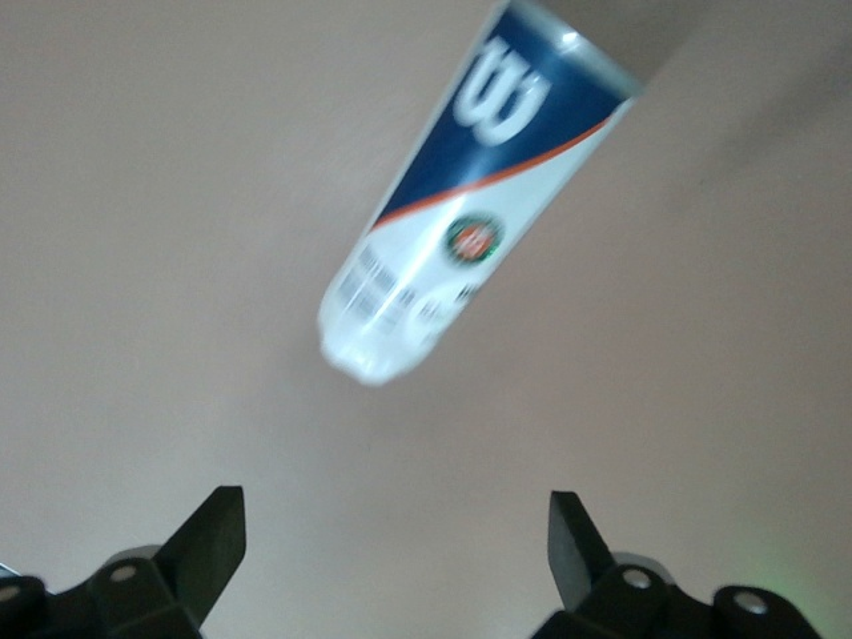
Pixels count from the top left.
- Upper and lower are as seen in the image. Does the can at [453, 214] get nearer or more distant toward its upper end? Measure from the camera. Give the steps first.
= Ends: upper [579, 33]; lower [343, 372]
Axis, lower to upper (right, down, forward): [0.52, -0.67, -0.53]
Result: nearer
